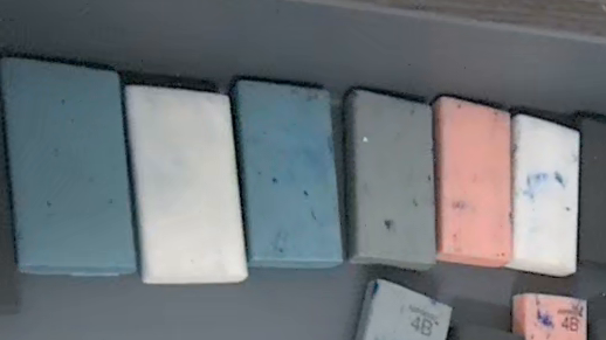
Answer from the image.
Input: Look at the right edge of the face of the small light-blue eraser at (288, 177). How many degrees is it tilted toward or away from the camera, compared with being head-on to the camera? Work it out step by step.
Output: Normal (right, down, forward): [0.29, -0.28, -0.91]
Result: 17° away from the camera.
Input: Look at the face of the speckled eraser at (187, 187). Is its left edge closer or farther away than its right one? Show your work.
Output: Normal (right, down, forward): [0.31, -0.25, -0.92]
Result: Closer.
